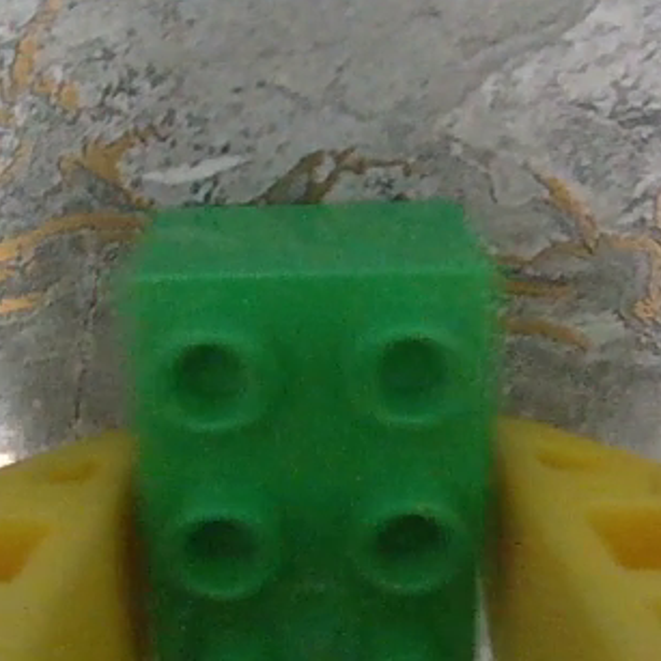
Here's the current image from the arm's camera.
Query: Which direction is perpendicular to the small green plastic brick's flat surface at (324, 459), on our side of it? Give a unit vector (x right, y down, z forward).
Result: (0.02, 0.44, -0.90)
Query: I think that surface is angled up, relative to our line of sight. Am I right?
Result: No.
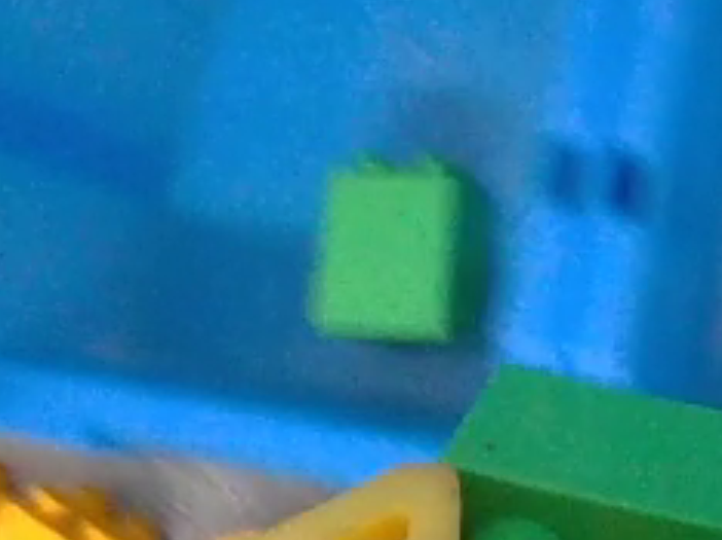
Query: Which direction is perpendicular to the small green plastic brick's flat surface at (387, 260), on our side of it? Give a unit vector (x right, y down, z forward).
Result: (-0.35, -0.16, -0.92)
